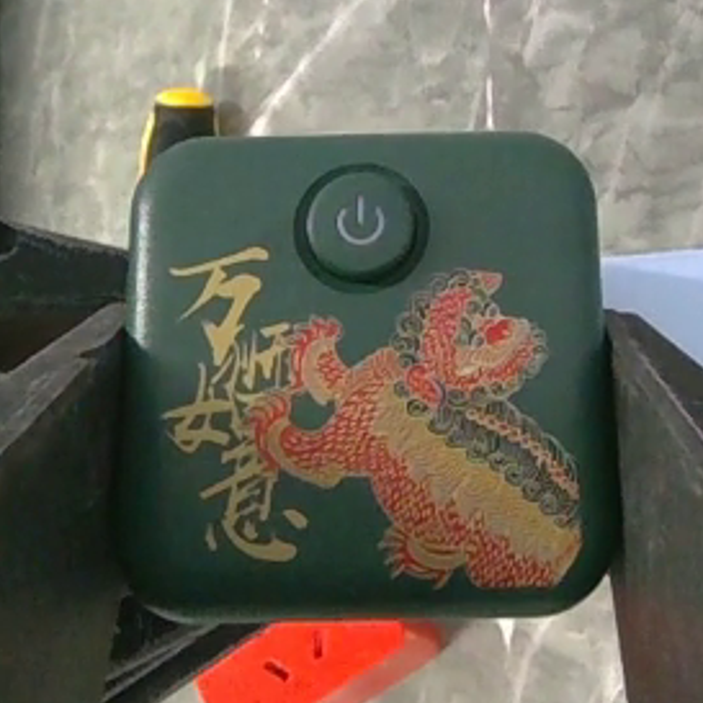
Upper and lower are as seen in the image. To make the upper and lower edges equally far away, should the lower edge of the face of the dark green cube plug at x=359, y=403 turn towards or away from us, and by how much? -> Turn it away from us by 6 degrees.
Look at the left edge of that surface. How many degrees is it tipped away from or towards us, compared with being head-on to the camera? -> Away by 5 degrees.
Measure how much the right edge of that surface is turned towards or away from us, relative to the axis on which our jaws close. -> Towards by 1 degree.
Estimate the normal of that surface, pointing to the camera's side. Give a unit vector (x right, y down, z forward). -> x=-0.09, y=-0.15, z=-0.98
